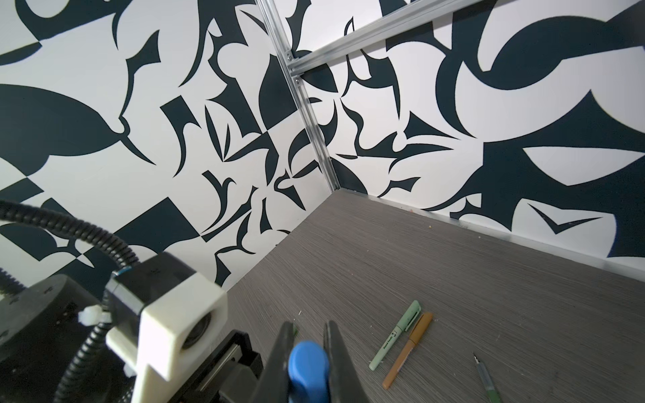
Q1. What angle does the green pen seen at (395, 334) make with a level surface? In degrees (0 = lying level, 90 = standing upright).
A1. 0°

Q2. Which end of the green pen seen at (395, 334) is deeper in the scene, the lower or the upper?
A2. Upper

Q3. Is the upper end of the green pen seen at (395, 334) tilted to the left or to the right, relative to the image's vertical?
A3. Right

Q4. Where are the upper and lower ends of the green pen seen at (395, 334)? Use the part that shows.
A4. (420, 303) and (369, 368)

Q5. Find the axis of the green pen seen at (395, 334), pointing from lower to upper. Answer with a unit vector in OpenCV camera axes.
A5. (0.72, -0.59, 0.36)

